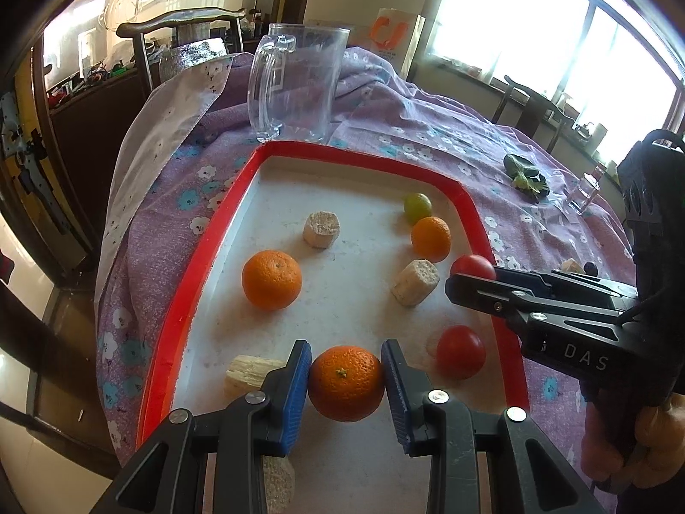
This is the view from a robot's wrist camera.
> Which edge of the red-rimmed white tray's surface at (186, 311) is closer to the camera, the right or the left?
left
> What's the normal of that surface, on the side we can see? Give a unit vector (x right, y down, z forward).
[1.00, 0.02, -0.08]
